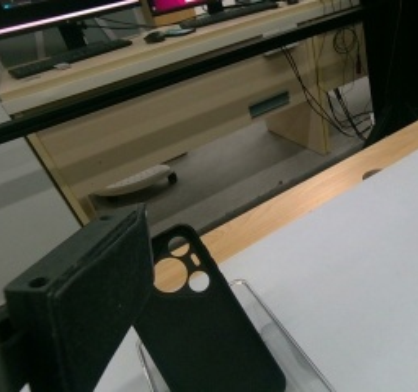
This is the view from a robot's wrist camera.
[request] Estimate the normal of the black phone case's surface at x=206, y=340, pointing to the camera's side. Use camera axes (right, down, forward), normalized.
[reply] [0.05, -0.29, -0.96]
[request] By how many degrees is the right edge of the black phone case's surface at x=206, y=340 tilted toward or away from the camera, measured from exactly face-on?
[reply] 3° away from the camera
